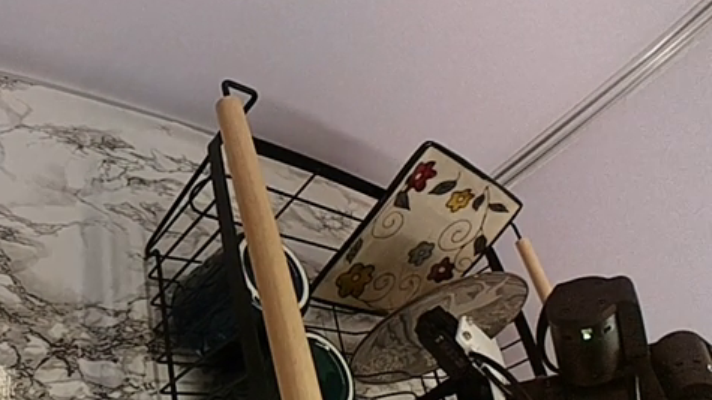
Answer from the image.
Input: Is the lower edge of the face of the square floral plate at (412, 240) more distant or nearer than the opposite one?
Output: more distant
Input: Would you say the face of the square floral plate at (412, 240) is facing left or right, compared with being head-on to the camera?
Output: right
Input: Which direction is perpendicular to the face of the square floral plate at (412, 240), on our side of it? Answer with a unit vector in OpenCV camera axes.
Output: [0.45, 0.59, -0.68]
